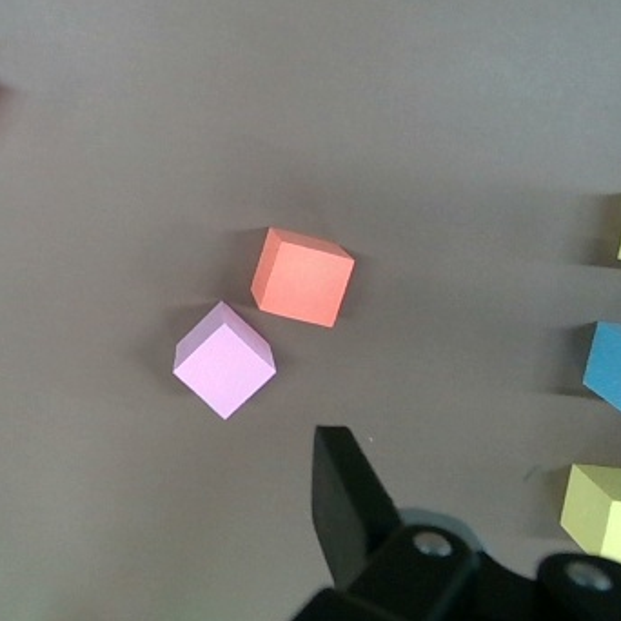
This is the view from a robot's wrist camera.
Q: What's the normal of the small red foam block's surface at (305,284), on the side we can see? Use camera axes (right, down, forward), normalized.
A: (0.19, 0.32, -0.93)
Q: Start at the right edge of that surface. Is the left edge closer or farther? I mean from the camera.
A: Closer.
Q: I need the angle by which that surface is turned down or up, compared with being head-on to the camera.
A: Down by 17 degrees.
